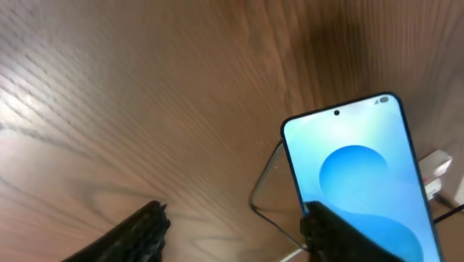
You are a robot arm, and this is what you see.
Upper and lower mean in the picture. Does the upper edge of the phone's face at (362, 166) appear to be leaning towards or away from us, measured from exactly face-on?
towards
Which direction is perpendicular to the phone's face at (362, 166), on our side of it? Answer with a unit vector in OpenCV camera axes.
[-0.26, 0.10, -0.96]
